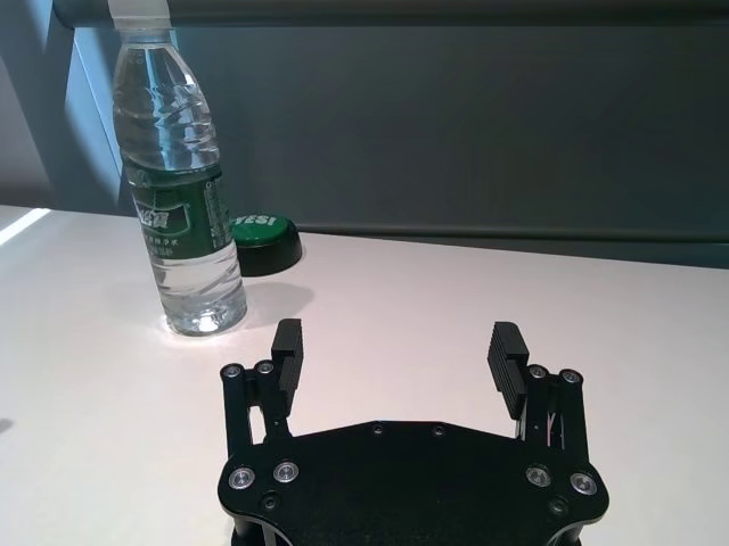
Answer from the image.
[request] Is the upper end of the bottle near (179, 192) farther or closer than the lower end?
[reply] Closer
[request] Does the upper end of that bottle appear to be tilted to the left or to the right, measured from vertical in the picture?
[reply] To the left
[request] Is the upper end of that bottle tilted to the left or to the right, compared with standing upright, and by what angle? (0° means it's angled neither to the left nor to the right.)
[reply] 0°
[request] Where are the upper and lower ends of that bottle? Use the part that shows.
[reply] (144, 29) and (209, 333)
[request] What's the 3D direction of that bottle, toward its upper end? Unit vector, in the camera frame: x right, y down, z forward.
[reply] [-0.02, -0.89, -0.45]
